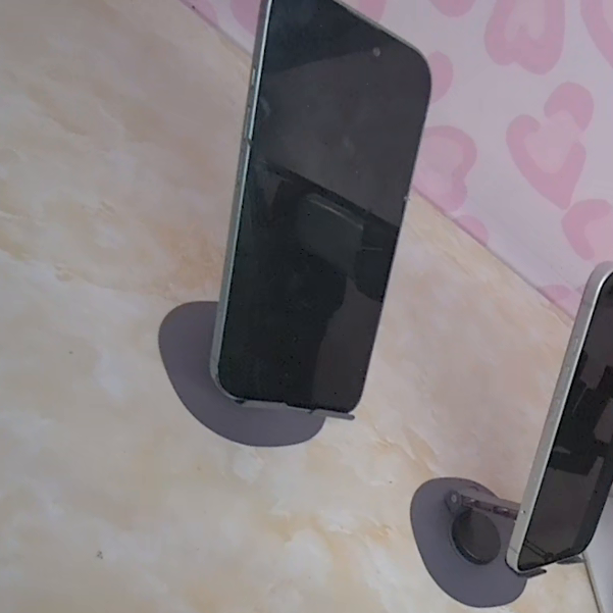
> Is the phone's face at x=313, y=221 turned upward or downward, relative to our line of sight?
downward
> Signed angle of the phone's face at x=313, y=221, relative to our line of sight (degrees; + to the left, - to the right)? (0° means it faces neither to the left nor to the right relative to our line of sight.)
-22
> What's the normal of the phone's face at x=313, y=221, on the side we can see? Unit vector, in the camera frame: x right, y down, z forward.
(0.36, 0.25, -0.90)
